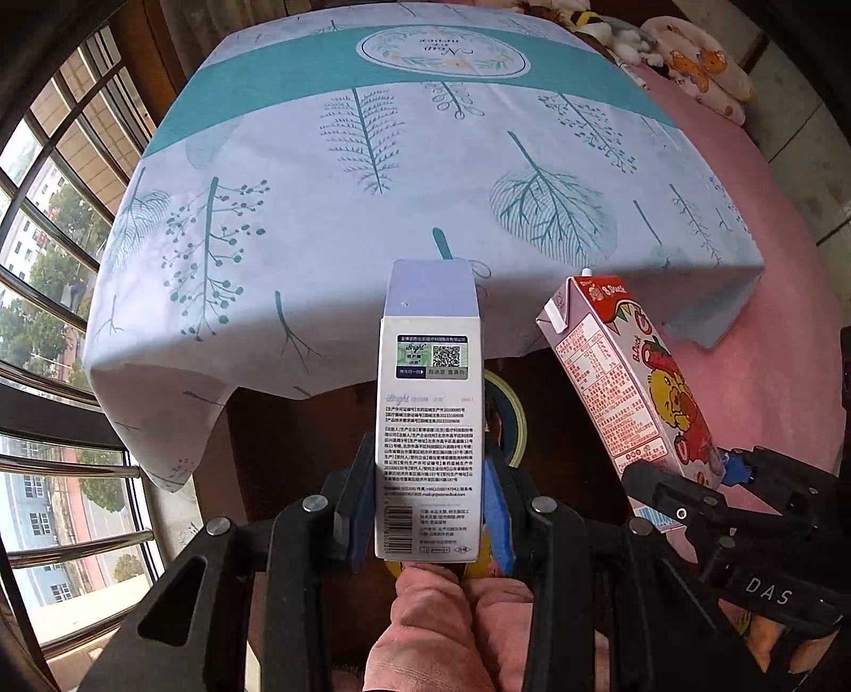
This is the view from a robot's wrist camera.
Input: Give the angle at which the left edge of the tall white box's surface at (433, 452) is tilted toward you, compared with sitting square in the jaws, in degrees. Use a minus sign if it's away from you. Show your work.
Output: Normal (right, down, forward): [0.01, -0.30, -0.95]
Line between the fingertips: [1.00, 0.01, 0.02]
Result: 0
